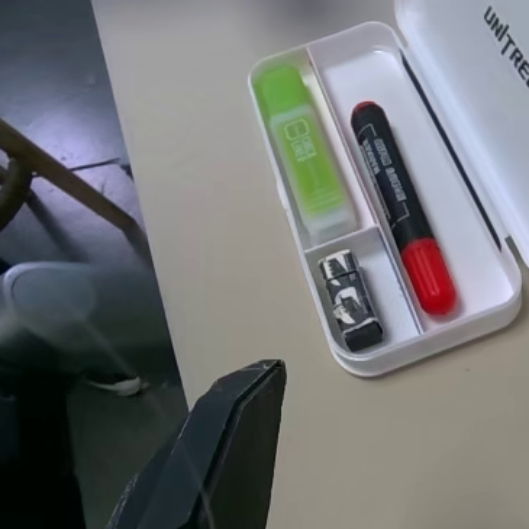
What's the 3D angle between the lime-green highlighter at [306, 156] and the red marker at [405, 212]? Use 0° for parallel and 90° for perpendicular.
3°
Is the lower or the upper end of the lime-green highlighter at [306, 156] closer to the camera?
the lower end
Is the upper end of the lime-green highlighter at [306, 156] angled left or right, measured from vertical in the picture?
left
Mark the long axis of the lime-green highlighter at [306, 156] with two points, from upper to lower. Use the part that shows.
[274, 67] and [334, 237]
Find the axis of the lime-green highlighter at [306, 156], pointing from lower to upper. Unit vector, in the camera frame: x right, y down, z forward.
[-0.20, -0.78, 0.59]
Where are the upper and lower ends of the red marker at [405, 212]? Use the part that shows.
[364, 102] and [443, 314]
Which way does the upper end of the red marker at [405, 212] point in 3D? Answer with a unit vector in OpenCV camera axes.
[-0.17, -0.81, 0.56]
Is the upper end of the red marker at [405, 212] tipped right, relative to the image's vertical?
no
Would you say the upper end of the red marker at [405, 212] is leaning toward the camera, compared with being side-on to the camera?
no
